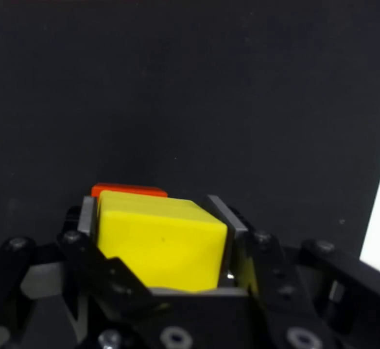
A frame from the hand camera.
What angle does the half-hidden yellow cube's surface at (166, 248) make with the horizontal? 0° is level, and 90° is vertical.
6°
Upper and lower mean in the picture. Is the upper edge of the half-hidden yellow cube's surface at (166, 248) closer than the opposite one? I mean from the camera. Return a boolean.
true
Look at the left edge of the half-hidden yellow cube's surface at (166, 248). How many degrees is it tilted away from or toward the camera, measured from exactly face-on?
7° toward
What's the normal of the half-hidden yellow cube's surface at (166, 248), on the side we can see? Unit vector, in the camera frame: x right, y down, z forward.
(0.18, 0.21, -0.96)
